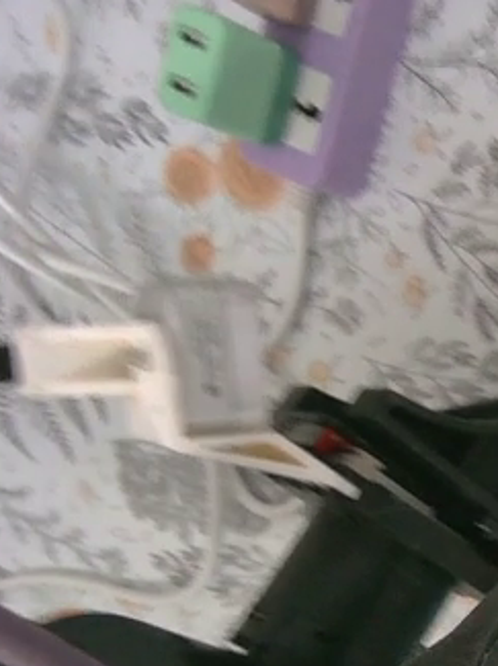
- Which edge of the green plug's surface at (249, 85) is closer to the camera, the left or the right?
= the left edge
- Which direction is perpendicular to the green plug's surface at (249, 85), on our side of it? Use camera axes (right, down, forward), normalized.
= [0.65, 0.38, -0.66]
